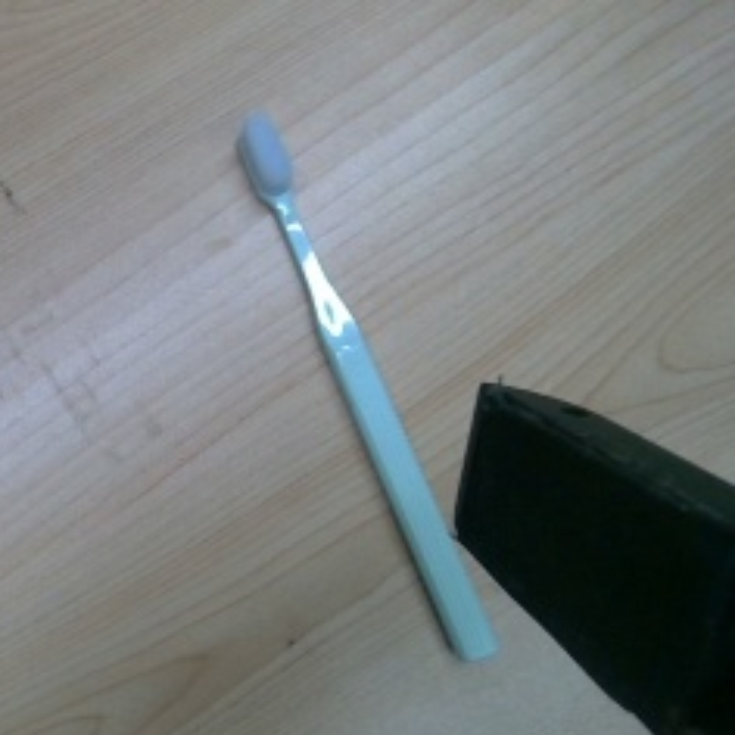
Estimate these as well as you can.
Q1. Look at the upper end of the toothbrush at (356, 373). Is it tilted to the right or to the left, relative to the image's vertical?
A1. left

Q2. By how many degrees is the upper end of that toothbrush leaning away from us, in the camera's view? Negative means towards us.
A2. 3

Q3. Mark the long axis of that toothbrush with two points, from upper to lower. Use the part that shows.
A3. (243, 120) and (480, 659)

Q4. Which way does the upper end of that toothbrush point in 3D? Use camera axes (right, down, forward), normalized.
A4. [-0.38, -0.92, 0.05]

